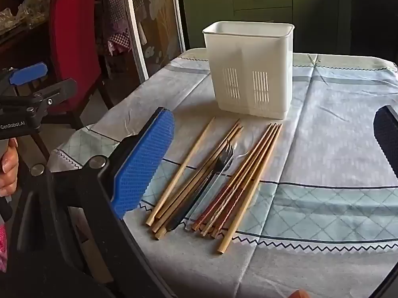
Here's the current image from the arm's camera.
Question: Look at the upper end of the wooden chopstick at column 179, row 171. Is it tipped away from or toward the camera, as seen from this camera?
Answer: Away from the camera.

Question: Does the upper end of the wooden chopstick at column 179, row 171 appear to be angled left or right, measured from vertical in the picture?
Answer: Right.

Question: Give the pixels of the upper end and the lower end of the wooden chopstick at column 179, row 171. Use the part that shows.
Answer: column 213, row 116 and column 147, row 225

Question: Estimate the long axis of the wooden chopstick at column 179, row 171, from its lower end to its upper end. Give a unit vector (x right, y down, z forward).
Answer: (0.42, -0.69, 0.59)

